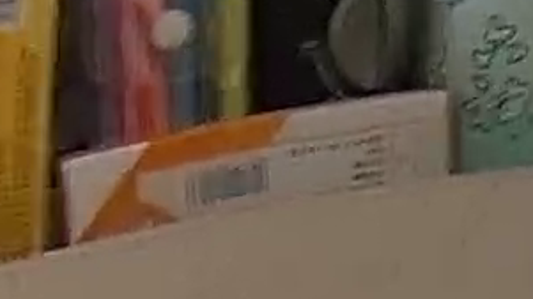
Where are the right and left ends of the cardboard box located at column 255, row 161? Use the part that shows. column 450, row 130 and column 64, row 204
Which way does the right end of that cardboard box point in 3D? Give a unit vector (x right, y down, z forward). [0.95, -0.13, 0.30]
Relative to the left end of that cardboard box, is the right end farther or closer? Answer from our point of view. farther
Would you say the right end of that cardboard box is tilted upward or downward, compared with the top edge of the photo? up
